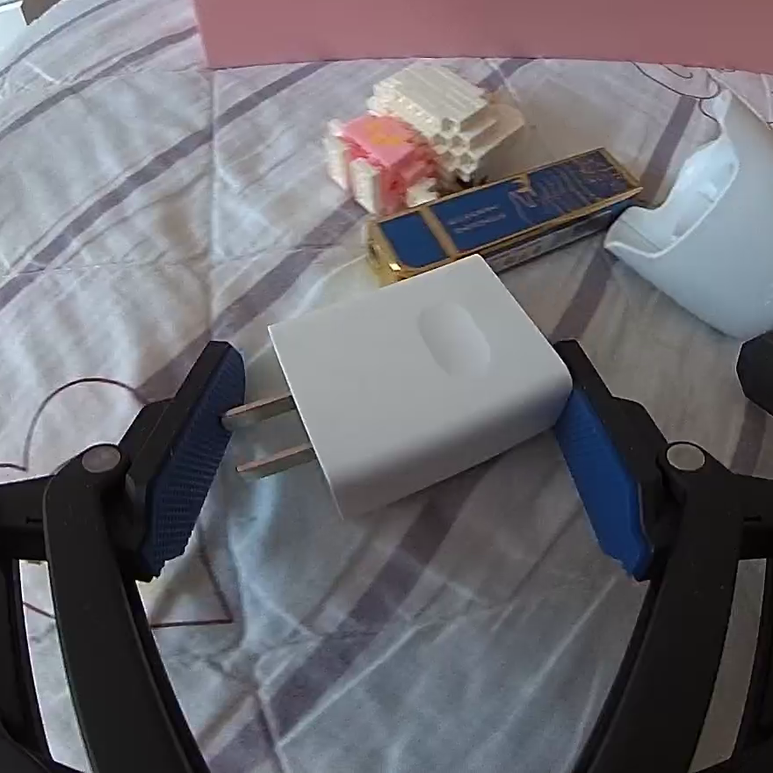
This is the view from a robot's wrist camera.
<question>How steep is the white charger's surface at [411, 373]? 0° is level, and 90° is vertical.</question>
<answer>3°</answer>
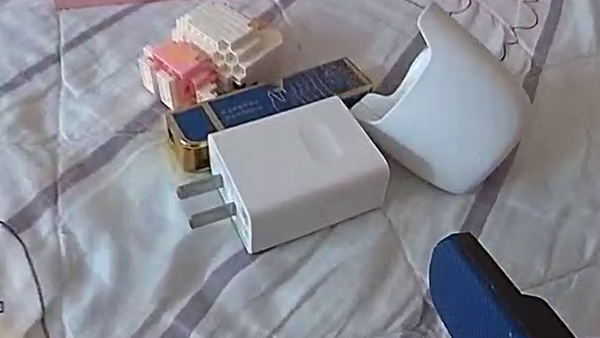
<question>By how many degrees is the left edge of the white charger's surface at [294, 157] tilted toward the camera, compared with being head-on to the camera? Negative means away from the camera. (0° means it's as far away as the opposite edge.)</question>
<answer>3</answer>
